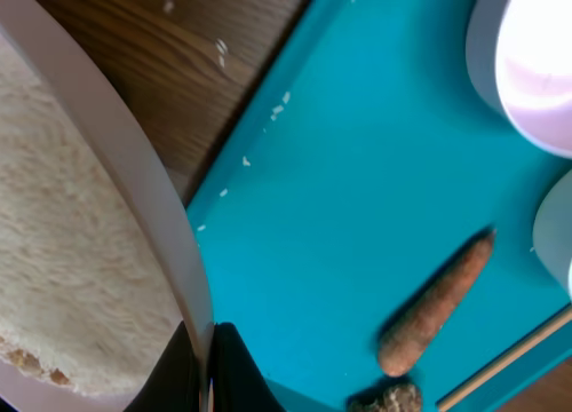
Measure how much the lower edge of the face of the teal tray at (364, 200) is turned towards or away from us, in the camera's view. away by 26 deg
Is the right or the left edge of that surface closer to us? left
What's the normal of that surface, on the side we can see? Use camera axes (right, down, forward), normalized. [0.14, 0.42, -0.90]
